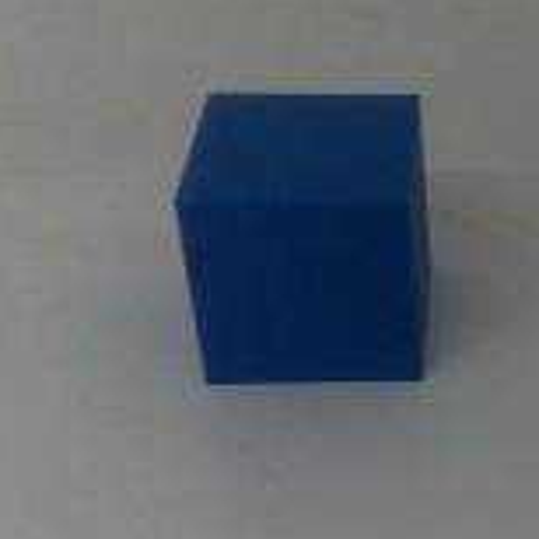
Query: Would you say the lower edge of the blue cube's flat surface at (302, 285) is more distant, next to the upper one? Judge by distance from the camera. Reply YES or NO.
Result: YES
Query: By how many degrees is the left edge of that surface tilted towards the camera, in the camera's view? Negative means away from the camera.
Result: -6
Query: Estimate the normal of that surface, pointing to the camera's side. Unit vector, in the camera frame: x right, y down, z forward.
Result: (-0.10, 0.60, -0.79)
